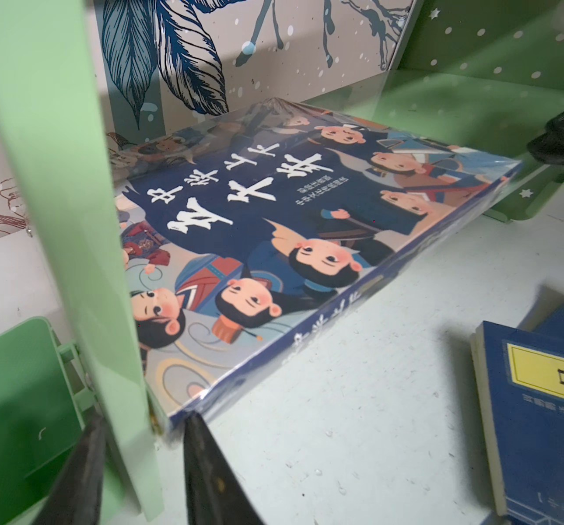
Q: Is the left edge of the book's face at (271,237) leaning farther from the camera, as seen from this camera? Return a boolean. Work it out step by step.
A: Normal (right, down, forward): x=0.20, y=-0.72, z=-0.66
Result: False
